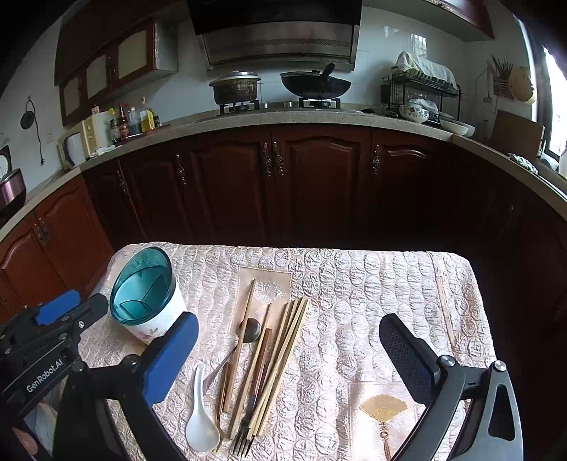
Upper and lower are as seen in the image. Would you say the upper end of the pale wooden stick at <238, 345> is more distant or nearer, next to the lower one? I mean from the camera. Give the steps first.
Ends: upper <255, 278>; lower <224, 412>
Axis, lower to upper (right, down, forward): [0.12, -0.62, 0.77]
Result: more distant
